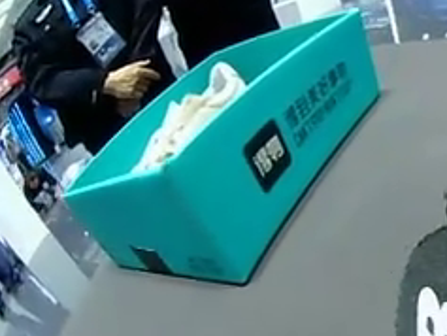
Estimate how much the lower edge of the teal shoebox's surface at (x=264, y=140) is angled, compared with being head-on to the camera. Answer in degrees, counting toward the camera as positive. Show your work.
Normal (right, down, forward): [0.65, -0.04, -0.76]
Result: 5
